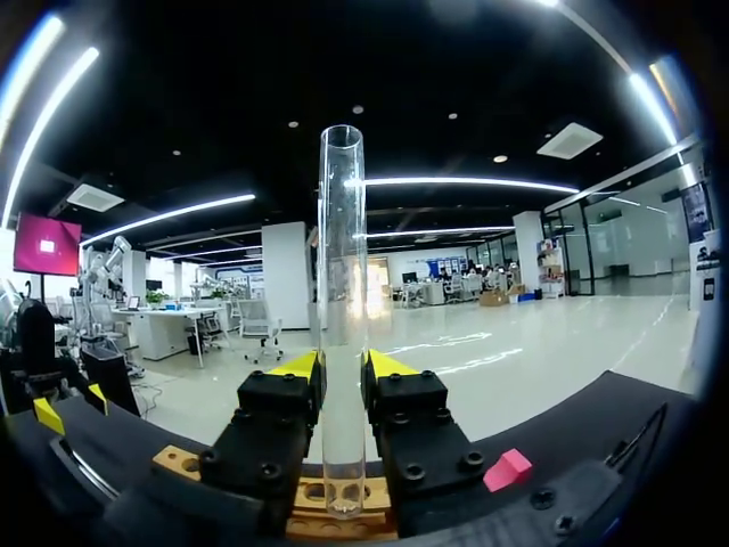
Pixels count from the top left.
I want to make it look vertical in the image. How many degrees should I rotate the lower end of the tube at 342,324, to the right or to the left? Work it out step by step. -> Ends: lower 349,517; upper 339,125
Result: turn it 1° left
